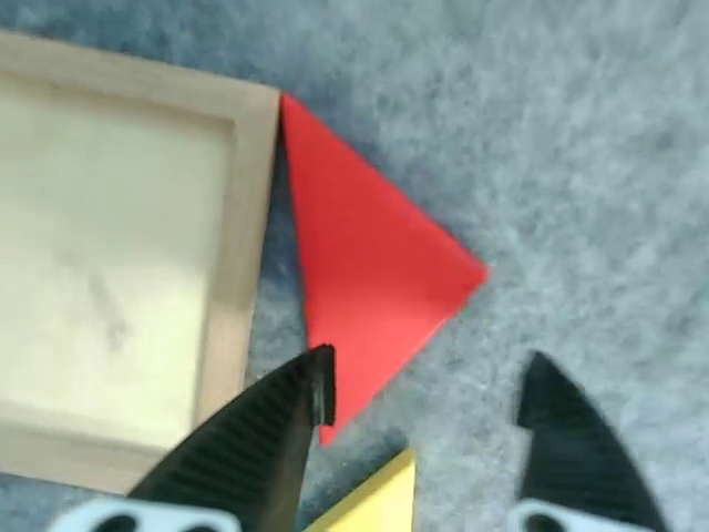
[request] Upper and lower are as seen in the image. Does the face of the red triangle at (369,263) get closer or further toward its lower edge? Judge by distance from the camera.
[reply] further
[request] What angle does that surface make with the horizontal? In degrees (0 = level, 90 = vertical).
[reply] 2 degrees
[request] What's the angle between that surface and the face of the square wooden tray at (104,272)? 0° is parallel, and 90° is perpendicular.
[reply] 1 degree
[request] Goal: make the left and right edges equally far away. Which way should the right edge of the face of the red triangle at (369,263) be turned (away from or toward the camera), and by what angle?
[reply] turn it away from the camera by 3 degrees
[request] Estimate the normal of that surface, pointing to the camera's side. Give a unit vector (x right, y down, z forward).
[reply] (-0.08, 0.27, -0.96)
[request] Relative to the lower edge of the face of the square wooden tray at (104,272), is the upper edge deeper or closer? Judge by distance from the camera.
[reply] closer
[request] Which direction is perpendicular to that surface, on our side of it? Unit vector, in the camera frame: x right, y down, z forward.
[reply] (-0.06, 0.26, -0.96)
